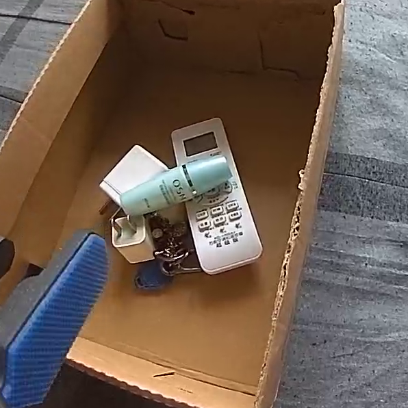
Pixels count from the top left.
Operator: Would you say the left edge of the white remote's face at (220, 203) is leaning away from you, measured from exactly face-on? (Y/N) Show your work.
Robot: Normal (right, down, forward): [-0.24, -0.46, -0.85]
Result: Y
